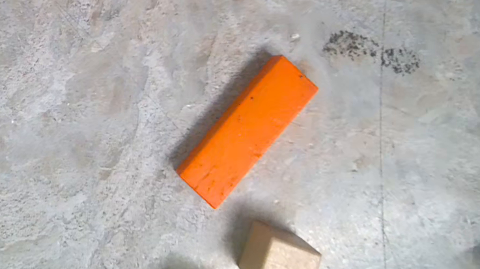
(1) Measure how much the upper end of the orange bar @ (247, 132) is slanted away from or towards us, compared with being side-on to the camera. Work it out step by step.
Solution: Ends: upper (298, 68); lower (198, 193)
Axis, lower to upper (right, down, forward): x=0.63, y=-0.77, z=0.09
Result: 6° away from us.
